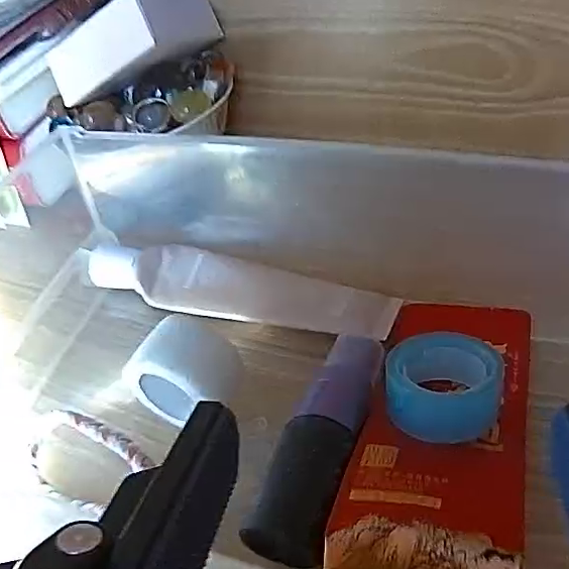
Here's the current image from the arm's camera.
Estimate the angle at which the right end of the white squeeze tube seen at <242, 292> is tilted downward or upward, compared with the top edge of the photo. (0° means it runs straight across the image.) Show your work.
Ends: right <398, 322>; left <88, 259>
Result: downward by 11 degrees
